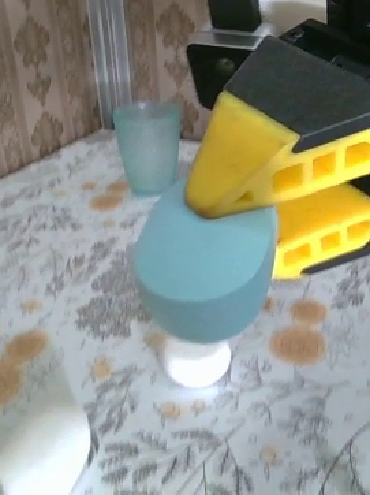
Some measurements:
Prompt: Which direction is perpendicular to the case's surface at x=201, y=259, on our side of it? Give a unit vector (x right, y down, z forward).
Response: (-0.16, -0.65, -0.74)

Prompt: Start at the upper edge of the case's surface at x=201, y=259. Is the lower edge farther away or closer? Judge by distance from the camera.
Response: Closer

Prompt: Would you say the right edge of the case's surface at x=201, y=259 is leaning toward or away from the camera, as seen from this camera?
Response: Toward the camera

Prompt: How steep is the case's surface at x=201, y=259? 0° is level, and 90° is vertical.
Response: 18°

